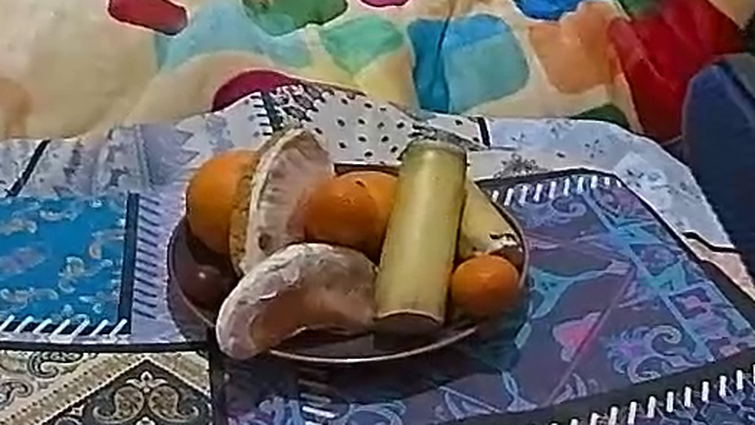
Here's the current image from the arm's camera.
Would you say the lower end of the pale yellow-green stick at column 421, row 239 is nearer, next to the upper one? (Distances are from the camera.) Yes
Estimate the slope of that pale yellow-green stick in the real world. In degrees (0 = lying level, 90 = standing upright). 25°
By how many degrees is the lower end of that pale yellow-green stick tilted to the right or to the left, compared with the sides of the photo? Left by 10°
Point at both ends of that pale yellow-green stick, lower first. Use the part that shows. column 403, row 343 and column 439, row 134
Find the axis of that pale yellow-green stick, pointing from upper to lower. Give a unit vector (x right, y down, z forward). (-0.17, 0.84, -0.52)
